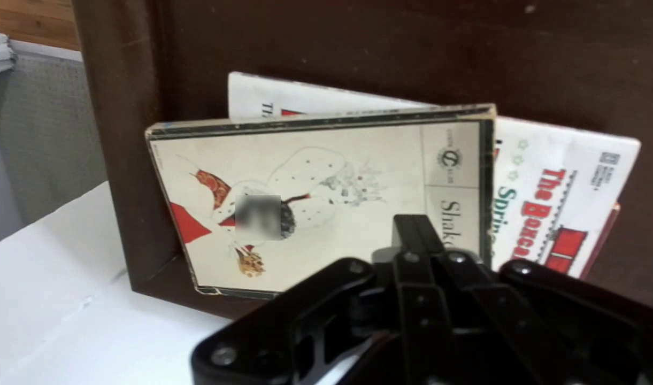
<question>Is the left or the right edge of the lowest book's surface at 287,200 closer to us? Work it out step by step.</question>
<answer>Normal (right, down, forward): [-0.27, 0.44, -0.86]
Result: Right.</answer>
